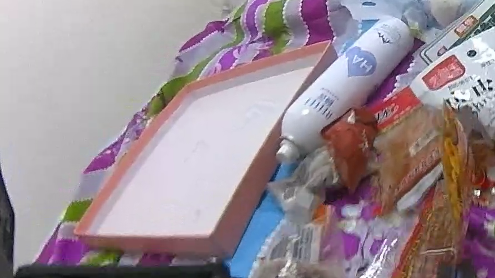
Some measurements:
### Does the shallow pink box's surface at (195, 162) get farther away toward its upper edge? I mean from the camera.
yes

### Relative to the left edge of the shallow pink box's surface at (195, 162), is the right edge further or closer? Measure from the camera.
closer

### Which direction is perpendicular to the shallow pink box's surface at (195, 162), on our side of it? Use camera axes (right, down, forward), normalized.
(-0.50, -0.75, -0.43)

